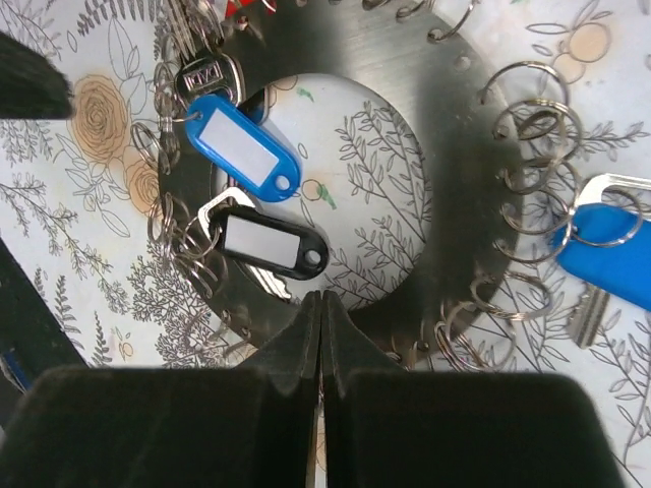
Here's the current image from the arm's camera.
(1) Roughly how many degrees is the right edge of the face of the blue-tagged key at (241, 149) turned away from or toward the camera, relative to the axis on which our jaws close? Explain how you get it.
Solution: Normal (right, down, forward): [-0.19, 0.24, -0.95]
Line between the fingertips: [1.00, 0.00, -0.01]
Result: toward by 10°
